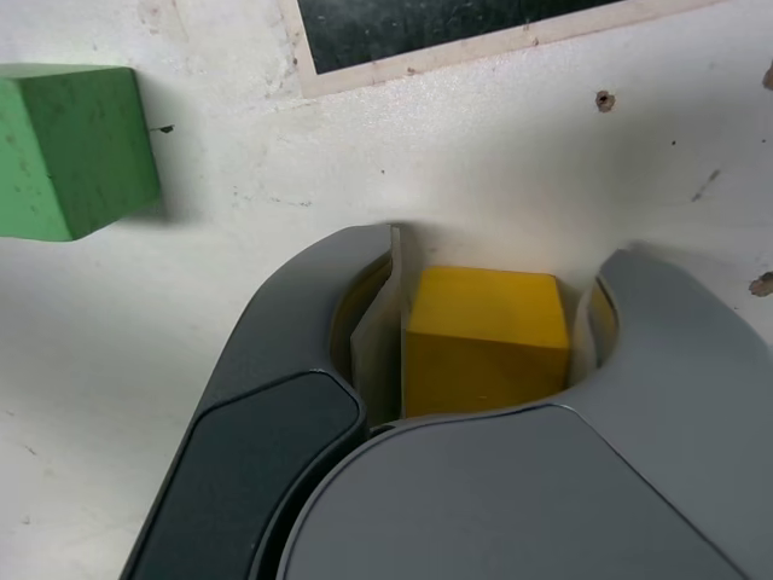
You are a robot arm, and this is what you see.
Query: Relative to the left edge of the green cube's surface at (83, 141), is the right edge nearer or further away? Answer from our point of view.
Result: Further away
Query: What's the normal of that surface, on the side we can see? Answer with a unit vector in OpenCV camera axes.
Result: (0.97, 0.05, -0.25)
